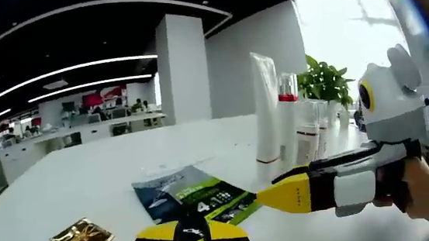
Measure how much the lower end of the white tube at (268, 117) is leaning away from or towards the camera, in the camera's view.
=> Away by 5 degrees.
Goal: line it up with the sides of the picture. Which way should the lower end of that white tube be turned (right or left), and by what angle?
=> Turn it left by 2 degrees.
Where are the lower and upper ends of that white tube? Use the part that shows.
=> (266, 182) and (261, 52)
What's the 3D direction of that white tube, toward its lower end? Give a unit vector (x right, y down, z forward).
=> (0.07, 0.99, 0.09)
